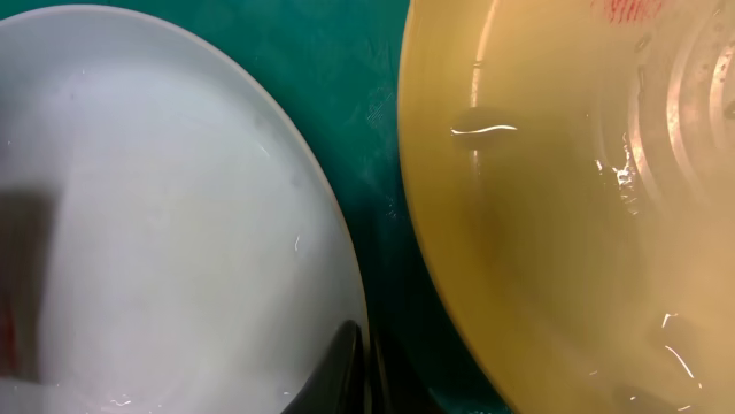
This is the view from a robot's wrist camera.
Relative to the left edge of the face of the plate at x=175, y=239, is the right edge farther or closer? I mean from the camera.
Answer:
Closer.
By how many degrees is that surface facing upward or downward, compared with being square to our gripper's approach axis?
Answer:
24° up.
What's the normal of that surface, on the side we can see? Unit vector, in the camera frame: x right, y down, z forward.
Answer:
x=-0.23, y=0.02, z=-0.97
